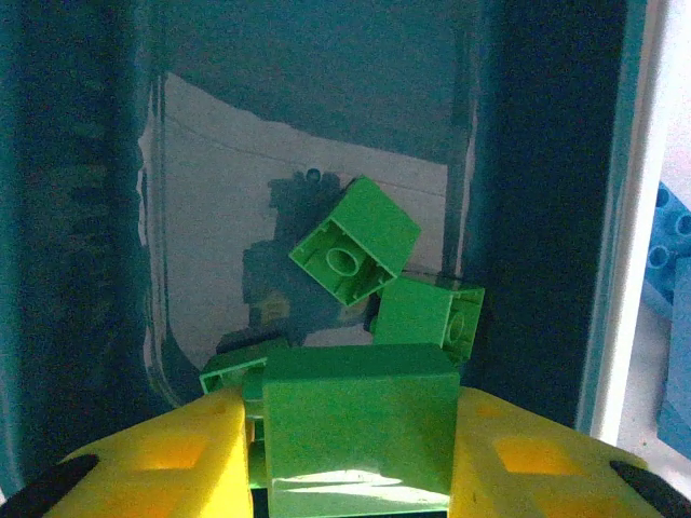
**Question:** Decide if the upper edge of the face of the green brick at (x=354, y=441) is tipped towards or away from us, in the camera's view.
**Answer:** Towards us

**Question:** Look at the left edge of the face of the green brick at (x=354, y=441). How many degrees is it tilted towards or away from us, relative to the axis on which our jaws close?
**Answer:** Towards us by 4°

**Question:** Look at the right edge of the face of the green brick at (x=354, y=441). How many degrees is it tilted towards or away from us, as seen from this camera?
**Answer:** Away from us by 4°

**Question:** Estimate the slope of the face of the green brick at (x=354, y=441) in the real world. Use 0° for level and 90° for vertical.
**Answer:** 3°

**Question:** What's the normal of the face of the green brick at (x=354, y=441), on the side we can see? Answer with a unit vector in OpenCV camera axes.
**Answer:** [0.04, 0.12, -0.99]

